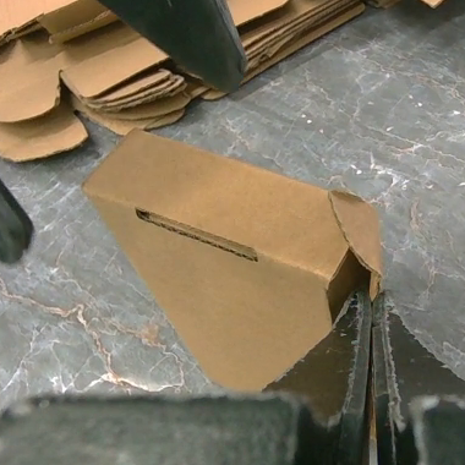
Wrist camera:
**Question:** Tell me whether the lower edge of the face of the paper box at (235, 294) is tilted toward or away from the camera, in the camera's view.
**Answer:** away from the camera

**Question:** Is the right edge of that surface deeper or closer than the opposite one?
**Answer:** closer

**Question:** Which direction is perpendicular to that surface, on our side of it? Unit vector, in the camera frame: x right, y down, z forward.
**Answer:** [-0.55, 0.67, -0.49]

